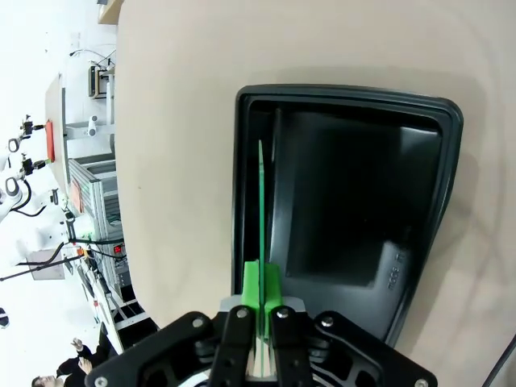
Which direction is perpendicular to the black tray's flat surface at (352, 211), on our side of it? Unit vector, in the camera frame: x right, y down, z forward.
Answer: [-0.70, 0.16, -0.69]
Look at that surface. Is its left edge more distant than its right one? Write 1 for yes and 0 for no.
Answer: 1
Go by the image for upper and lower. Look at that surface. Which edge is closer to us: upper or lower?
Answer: The upper edge.
